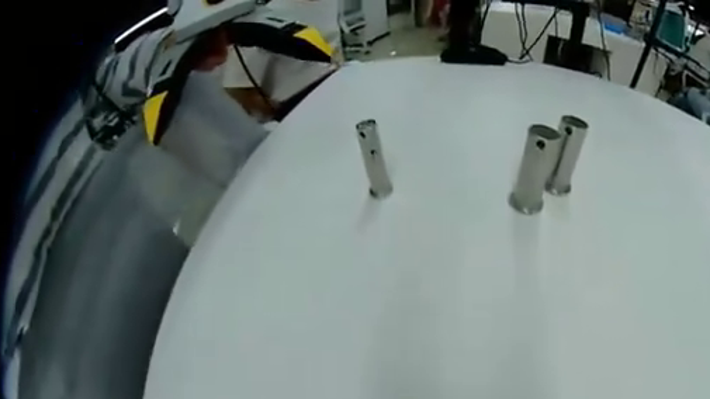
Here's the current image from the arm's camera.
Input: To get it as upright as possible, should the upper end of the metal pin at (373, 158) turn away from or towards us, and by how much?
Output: Turn it 1° away from us
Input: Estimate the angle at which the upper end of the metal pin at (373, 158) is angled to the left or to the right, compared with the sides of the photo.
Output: 14° left
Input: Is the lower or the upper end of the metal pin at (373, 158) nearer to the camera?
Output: Upper
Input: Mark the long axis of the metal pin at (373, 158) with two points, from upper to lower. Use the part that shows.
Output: (364, 120) and (383, 197)
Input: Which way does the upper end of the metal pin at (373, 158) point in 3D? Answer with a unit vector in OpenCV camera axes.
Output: x=-0.28, y=-0.72, z=-0.63
